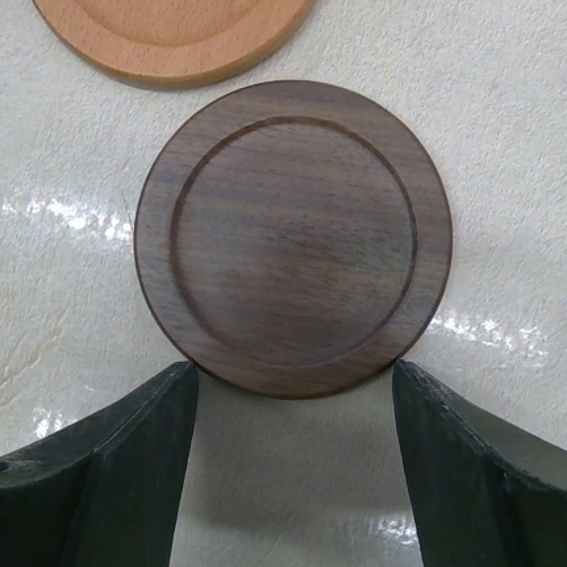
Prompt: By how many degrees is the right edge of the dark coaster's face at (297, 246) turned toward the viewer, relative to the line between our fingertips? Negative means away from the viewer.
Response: 0

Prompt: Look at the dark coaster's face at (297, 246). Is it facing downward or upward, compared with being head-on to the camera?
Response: Upward

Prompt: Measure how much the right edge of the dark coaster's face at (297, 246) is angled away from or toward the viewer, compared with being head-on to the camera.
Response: 0 deg

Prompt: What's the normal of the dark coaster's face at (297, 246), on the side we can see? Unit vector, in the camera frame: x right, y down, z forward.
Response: (-0.03, -0.07, -1.00)

